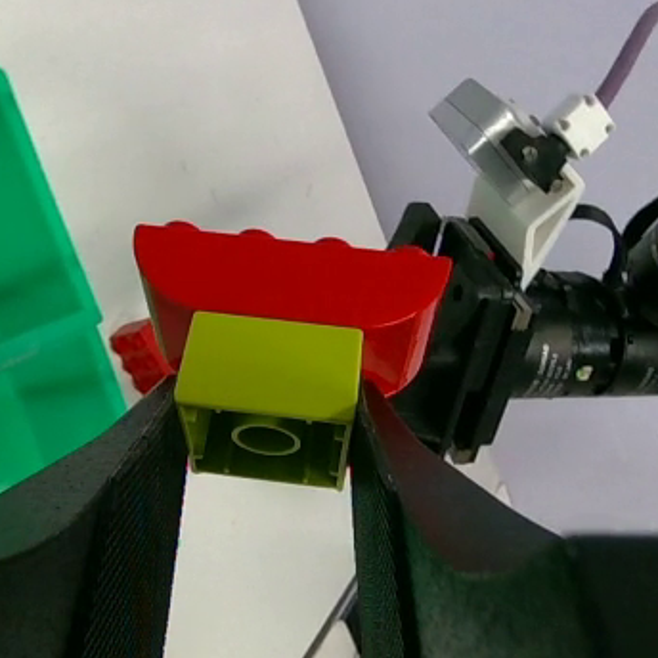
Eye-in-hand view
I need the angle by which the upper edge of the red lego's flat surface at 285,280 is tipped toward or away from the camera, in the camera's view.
Away by 32°
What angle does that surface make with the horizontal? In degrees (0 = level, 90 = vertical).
55°
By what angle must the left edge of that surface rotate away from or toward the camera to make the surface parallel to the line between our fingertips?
0°
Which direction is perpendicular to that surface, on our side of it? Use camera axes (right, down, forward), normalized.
x=0.04, y=-0.47, z=-0.88
